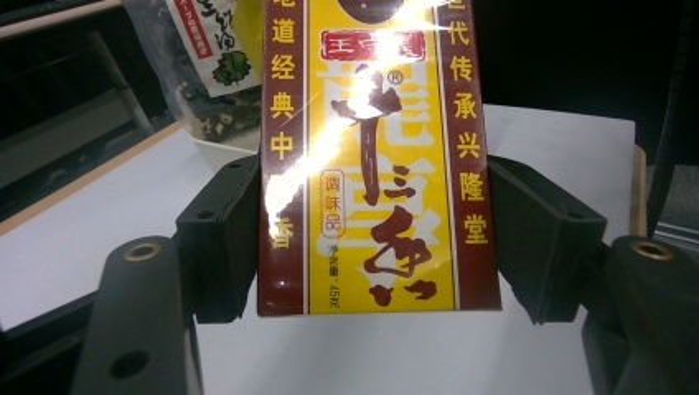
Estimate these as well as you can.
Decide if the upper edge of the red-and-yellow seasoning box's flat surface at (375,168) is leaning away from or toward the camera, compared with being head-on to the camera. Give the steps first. Normal (right, down, forward): (0.02, -0.21, -0.98)
Result: Away.
